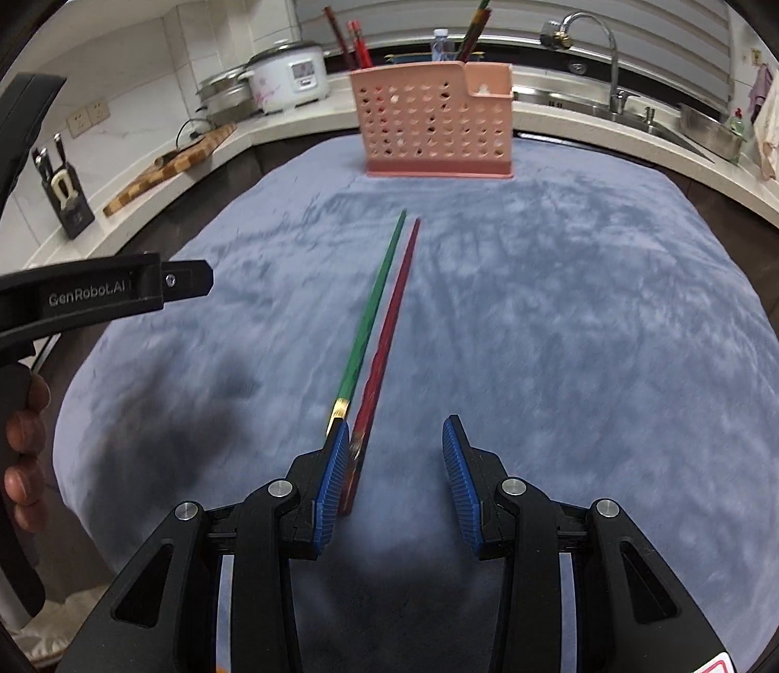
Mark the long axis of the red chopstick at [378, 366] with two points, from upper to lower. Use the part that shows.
[418, 218] and [341, 514]

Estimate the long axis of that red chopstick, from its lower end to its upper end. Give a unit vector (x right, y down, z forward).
x=0.19, y=-0.76, z=0.62

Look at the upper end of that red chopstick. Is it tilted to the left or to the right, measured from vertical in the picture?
Right.

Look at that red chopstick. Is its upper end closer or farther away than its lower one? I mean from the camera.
Farther away.

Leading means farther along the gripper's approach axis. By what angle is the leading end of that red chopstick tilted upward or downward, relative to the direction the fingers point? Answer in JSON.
{"direction": "up", "degrees": 38}

